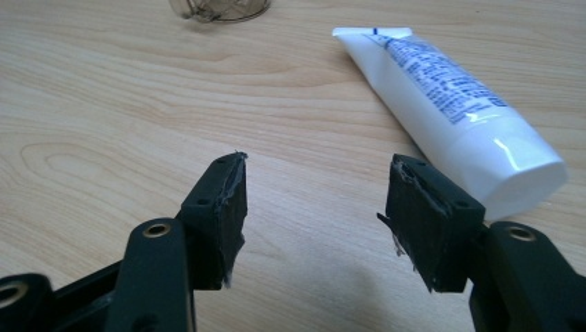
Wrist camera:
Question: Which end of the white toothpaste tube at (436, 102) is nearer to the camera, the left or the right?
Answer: the right end

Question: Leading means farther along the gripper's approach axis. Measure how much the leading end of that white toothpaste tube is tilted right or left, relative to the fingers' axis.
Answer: 16 deg left

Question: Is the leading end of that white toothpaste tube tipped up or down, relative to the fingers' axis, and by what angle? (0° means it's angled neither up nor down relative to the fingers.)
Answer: 27 deg up

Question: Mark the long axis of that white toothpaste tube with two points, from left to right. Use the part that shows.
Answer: (344, 17) and (543, 201)

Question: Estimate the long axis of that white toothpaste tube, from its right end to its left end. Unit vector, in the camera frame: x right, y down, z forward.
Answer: (-0.25, -0.68, 0.69)

